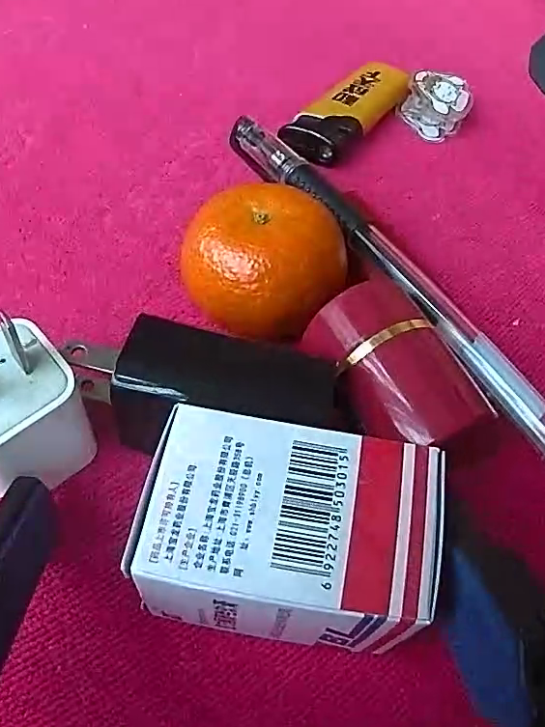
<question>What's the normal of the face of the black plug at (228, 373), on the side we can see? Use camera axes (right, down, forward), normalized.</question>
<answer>x=0.10, y=-0.60, z=-0.79</answer>
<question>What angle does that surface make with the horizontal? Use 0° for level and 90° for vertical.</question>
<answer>1 degree</answer>
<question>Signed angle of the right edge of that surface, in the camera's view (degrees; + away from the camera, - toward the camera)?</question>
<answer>3</answer>
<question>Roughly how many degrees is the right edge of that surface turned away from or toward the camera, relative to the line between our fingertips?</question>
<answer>away from the camera by 2 degrees</answer>
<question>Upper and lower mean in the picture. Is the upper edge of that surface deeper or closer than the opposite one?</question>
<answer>deeper</answer>
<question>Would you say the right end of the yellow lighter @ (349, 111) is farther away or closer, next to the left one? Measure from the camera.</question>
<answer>farther away</answer>
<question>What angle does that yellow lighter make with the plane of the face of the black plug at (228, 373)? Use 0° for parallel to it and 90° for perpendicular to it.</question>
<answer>2 degrees</answer>
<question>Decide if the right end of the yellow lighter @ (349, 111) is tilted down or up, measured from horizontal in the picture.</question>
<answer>up</answer>
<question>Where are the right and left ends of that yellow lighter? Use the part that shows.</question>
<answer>(405, 67) and (294, 156)</answer>
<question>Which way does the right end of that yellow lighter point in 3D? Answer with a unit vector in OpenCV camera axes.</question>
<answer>x=0.56, y=-0.65, z=0.51</answer>
